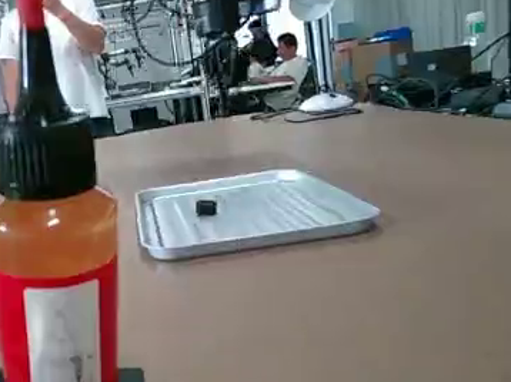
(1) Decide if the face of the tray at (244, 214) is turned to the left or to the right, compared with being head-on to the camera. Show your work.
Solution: Normal (right, down, forward): x=-0.11, y=-0.97, z=-0.20
Result: To the left
